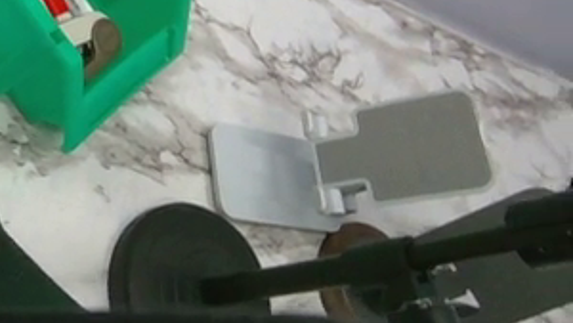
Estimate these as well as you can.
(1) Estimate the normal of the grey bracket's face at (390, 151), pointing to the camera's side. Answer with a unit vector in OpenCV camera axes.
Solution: x=-0.30, y=-0.17, z=-0.94
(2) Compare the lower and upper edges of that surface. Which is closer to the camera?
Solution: Lower.
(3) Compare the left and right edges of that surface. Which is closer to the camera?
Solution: Right.
